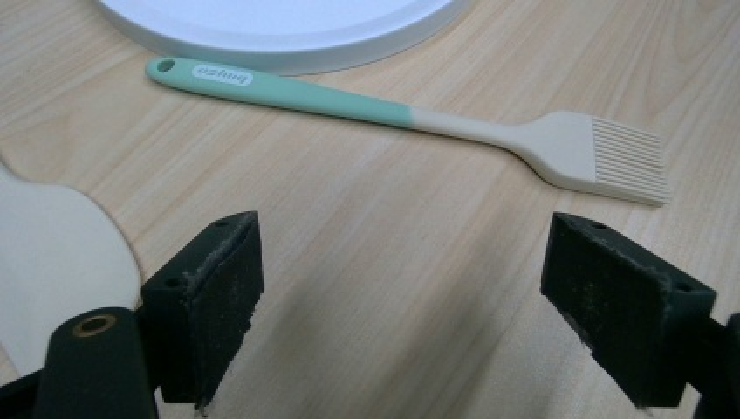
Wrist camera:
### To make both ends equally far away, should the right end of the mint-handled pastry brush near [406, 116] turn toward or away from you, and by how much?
turn it 2° away from me

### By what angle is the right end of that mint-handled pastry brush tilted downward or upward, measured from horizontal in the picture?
11° downward

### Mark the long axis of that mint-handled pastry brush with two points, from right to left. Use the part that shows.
[679, 172] and [147, 66]

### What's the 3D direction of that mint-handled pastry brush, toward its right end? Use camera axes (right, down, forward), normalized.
(0.98, 0.21, -0.06)

